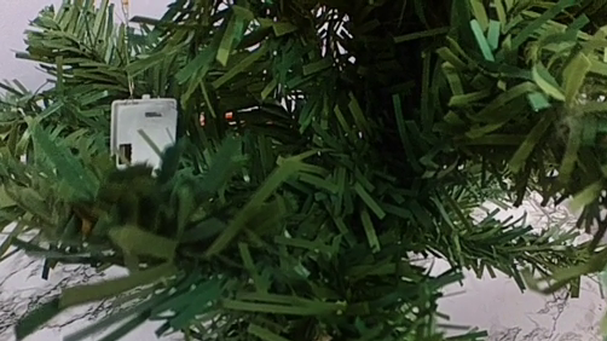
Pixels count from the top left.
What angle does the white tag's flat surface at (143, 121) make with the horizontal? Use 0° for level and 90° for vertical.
53°.
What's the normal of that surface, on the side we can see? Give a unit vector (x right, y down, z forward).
(0.25, 0.01, -0.97)
